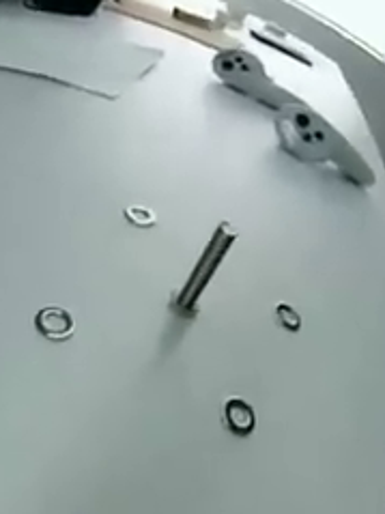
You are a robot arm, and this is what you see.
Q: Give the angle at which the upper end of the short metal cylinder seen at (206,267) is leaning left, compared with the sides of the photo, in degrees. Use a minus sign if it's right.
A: -31
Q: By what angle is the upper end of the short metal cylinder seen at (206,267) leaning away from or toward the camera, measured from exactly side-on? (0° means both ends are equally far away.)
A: 39 deg toward
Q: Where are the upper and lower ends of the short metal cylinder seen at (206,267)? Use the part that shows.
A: (230,226) and (180,309)
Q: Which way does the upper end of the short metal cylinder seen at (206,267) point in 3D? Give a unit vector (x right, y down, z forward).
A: (0.39, -0.68, -0.62)
